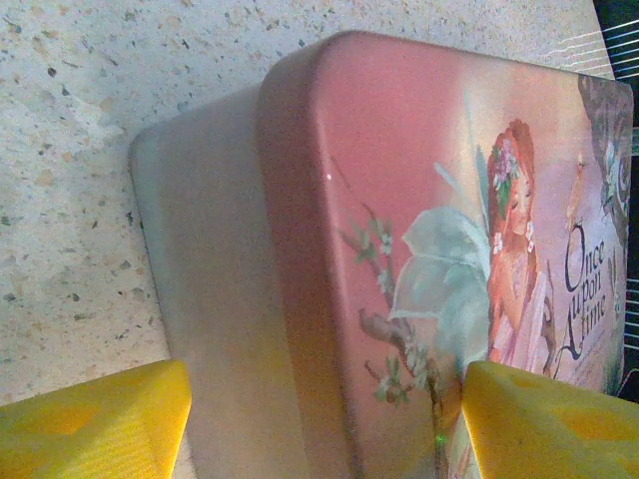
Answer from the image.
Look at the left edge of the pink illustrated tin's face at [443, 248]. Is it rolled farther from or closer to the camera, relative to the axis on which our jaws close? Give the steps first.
Normal (right, down, forward): x=0.67, y=0.06, z=-0.74
Line between the fingertips: x=1.00, y=0.00, z=-0.02
Result: Closer.
